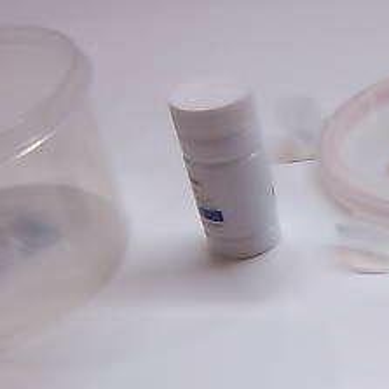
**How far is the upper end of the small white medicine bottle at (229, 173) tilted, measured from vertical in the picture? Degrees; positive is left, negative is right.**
15

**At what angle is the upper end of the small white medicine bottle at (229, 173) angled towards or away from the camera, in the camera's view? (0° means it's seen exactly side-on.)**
Towards by 27 degrees.

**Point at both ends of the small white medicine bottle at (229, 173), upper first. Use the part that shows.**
(204, 81) and (252, 259)

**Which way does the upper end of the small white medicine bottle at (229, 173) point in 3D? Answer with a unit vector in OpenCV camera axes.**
x=-0.25, y=-0.85, z=-0.46

